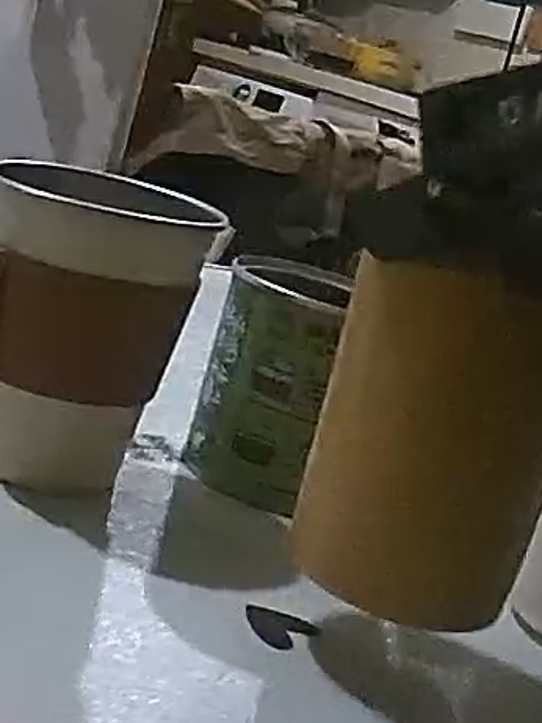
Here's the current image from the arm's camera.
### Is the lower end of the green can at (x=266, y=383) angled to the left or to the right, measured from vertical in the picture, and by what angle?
left by 13°

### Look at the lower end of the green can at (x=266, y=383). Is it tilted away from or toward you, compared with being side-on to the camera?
away

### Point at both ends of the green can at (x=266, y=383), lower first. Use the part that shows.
(x=238, y=503) and (x=293, y=263)

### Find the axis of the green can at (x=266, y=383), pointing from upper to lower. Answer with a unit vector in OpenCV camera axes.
(-0.22, 0.96, 0.18)

